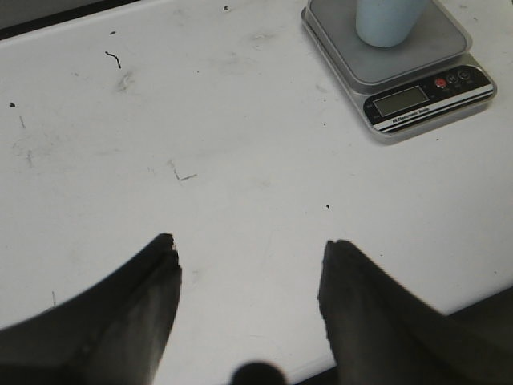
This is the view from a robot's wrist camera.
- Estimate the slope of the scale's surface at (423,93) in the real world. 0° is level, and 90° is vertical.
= 7 deg.
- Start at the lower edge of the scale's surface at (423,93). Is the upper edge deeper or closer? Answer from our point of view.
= Deeper.
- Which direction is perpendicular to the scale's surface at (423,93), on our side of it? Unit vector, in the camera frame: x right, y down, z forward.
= (0.02, -0.31, -0.95)
